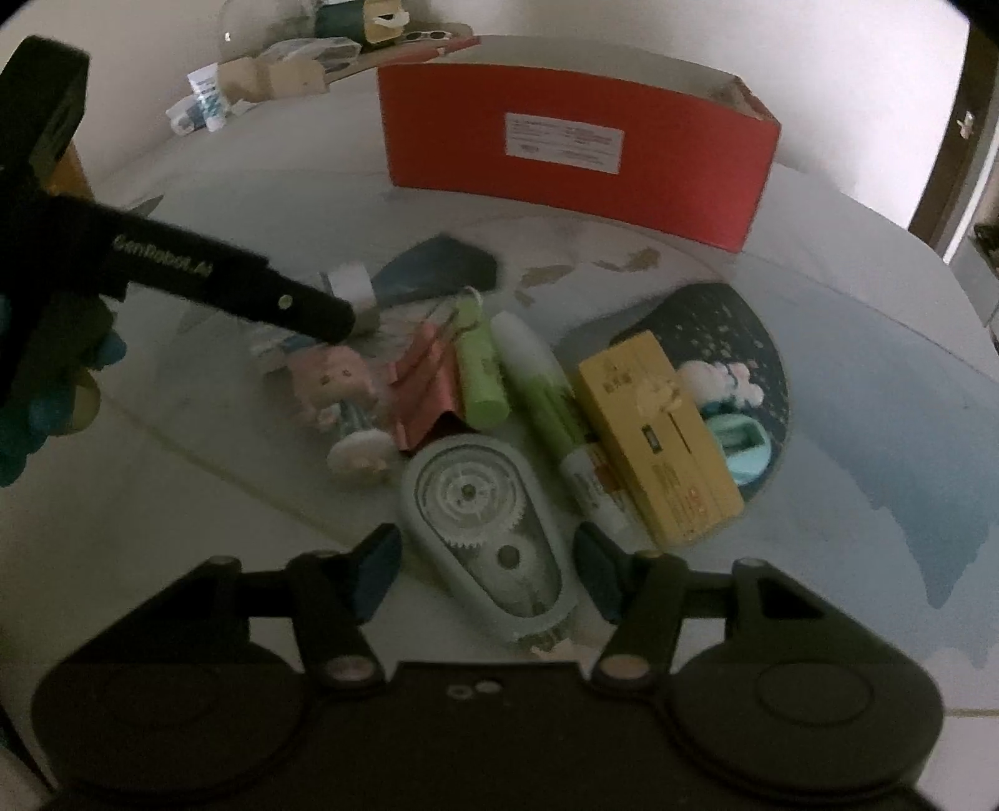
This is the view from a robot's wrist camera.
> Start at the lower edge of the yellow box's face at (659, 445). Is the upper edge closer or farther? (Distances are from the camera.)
Farther.
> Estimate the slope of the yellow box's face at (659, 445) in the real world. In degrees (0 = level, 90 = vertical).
21°.
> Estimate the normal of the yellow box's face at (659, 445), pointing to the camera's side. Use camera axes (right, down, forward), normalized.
x=-0.12, y=-0.30, z=-0.94
